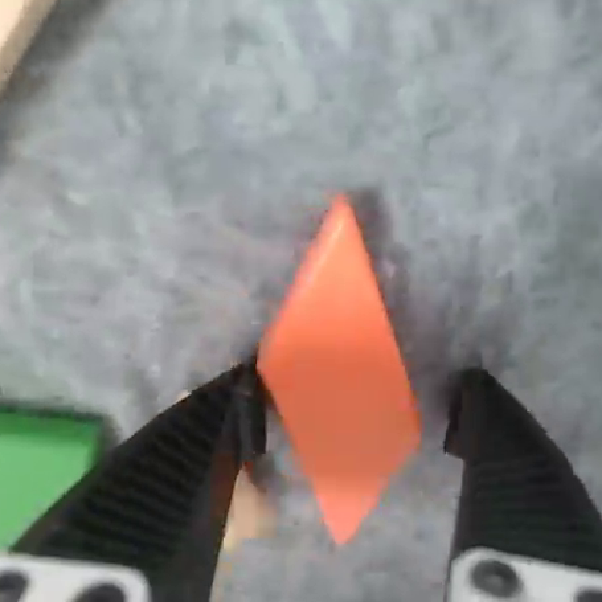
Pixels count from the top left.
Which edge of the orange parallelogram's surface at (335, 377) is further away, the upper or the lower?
lower
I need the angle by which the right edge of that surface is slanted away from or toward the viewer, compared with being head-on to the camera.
away by 4°
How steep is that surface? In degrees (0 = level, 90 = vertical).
2°
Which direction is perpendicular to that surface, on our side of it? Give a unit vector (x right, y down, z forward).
(0.01, 0.42, -0.91)
